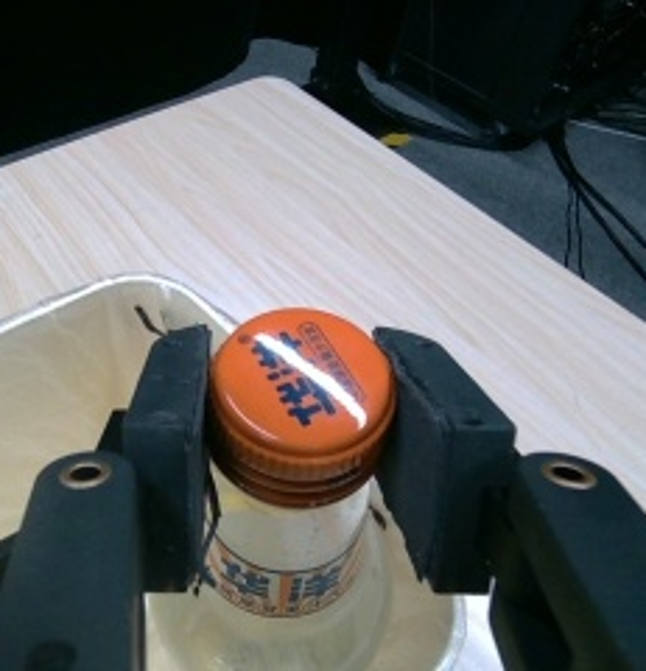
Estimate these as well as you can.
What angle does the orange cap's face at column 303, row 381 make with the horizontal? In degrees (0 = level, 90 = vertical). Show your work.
Normal (right, down, forward): [0.12, -0.68, -0.72]
Up: [0.16, -0.63, -0.76]
Result: 5°.
